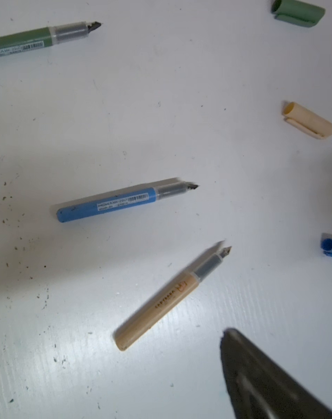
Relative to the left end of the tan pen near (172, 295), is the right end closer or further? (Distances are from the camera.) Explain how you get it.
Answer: Ends: right (229, 246); left (116, 343)
Axis, left to right (right, down, forward): (0.74, -0.55, 0.38)
Result: further
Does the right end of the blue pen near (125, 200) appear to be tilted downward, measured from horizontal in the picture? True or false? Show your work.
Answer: Ends: right (197, 183); left (57, 217)
Result: false
